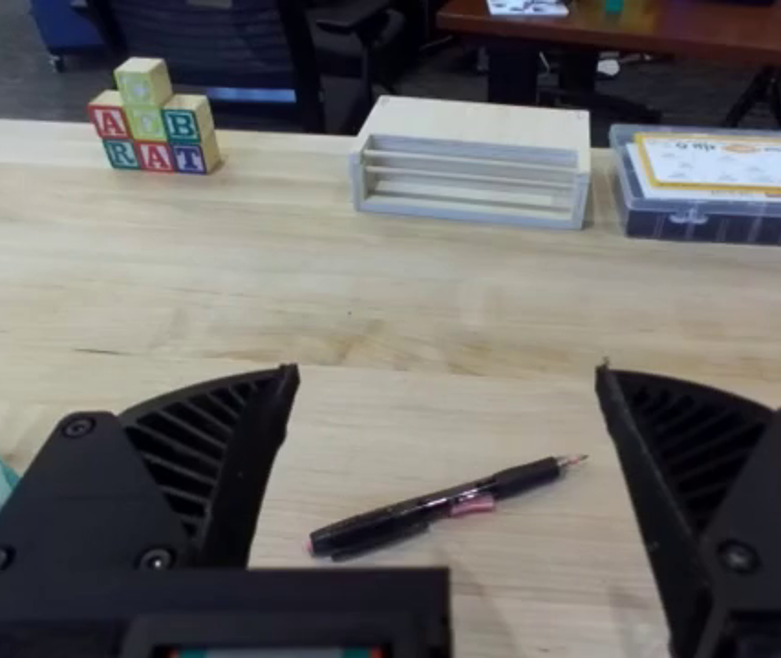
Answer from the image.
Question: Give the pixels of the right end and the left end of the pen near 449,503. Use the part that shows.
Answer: 586,457 and 308,551

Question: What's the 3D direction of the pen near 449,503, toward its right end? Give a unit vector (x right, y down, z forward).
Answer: x=0.95, y=-0.24, z=0.22

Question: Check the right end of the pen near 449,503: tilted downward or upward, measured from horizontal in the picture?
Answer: Up.

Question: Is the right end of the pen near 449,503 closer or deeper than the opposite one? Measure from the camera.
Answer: Deeper.

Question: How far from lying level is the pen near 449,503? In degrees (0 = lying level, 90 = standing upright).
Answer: 0°.

